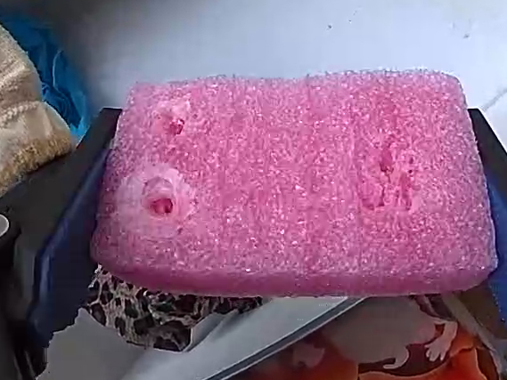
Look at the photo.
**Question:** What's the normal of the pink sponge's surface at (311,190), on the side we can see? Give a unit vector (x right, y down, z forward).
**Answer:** (-0.13, -0.37, -0.92)

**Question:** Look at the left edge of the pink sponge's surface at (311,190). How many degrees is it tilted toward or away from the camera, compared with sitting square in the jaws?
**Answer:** 5° away from the camera

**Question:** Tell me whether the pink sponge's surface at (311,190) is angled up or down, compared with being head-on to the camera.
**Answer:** up

